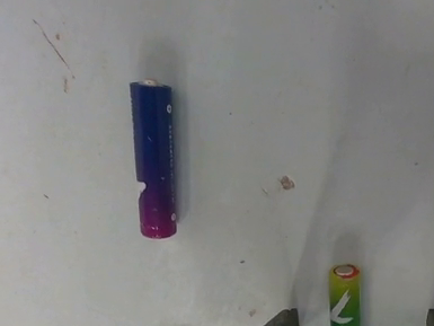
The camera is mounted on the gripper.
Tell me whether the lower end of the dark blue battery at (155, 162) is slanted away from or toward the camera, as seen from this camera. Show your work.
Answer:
Ends: lower (159, 238); upper (150, 80)
Axis, upper to lower (right, down, forward): x=-0.03, y=0.98, z=0.21
Result: Away from the camera
